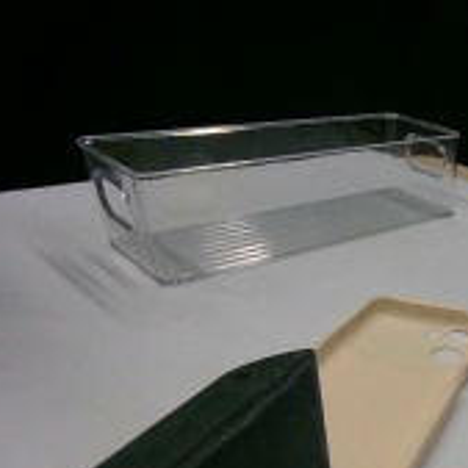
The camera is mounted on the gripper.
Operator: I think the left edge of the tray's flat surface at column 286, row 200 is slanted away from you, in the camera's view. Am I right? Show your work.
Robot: Normal (right, down, forward): [0.45, 0.27, -0.85]
Result: no
